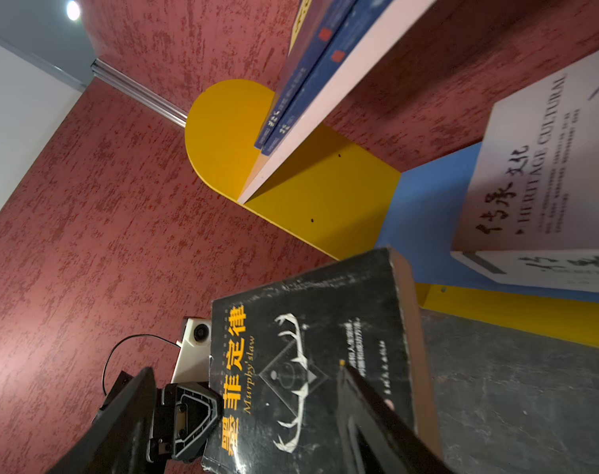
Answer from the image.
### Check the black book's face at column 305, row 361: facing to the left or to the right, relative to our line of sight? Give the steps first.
Normal (right, down, forward): (-0.69, -0.30, -0.66)
Result: To the left

